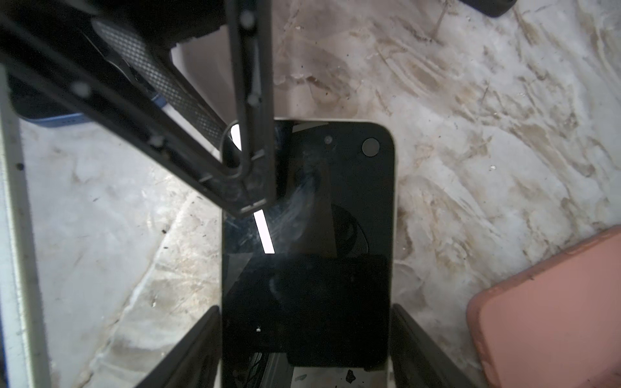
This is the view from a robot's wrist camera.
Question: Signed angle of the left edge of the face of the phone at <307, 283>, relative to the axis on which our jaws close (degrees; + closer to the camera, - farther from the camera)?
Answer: 0

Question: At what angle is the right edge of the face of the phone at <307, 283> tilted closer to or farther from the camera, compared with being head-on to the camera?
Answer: 1 deg farther.

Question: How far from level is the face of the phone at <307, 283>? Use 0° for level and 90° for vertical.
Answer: 11 deg.

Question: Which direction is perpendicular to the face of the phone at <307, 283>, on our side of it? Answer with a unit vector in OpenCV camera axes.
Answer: [0.04, 0.04, -1.00]

